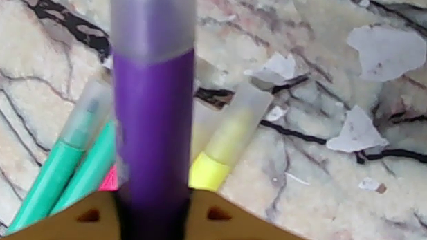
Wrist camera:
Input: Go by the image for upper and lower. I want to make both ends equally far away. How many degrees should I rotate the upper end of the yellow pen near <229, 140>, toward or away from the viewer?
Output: turn it toward the viewer by 2 degrees
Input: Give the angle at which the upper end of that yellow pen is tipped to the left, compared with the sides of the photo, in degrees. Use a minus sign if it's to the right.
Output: -33
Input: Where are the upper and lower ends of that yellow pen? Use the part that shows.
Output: <261, 88> and <196, 190>
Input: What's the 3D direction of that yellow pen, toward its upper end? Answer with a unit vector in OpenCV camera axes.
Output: (0.52, -0.85, 0.06)
